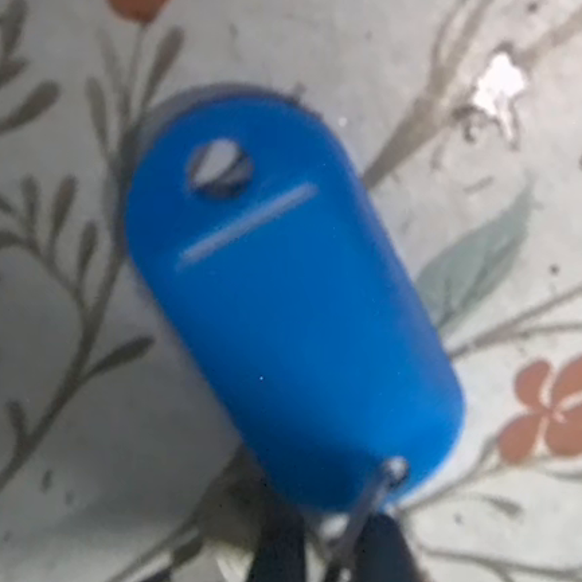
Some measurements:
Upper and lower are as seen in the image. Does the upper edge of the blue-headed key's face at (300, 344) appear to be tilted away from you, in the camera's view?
No
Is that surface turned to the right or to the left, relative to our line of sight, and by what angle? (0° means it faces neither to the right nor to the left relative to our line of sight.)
Right by 6°
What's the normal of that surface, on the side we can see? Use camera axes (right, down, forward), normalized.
(0.08, 0.51, -0.85)
